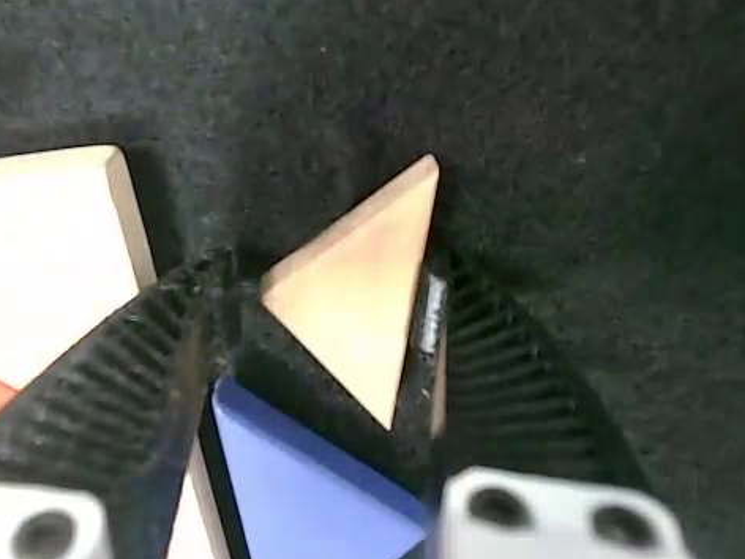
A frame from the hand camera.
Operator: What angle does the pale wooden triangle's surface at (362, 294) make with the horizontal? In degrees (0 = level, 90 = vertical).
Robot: 3°
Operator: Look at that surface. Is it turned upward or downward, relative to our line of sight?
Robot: down
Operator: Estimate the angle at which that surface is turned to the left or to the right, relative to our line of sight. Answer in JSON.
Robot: {"direction": "right", "degrees": 3}
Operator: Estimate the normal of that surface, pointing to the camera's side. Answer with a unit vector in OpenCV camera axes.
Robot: [0.06, 0.55, -0.83]
